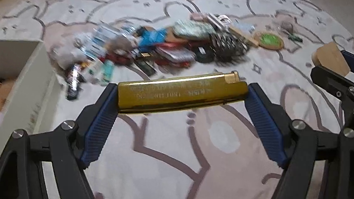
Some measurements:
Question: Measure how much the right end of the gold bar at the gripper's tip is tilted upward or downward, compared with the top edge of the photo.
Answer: upward by 6 deg

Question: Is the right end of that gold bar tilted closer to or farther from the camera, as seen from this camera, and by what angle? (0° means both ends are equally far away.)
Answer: 0 deg

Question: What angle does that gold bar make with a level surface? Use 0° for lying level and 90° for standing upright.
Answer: 7 deg

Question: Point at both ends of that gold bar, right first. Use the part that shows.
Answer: (247, 84) and (117, 98)

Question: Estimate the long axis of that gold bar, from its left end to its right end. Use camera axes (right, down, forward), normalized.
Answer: x=0.99, y=-0.11, z=-0.04

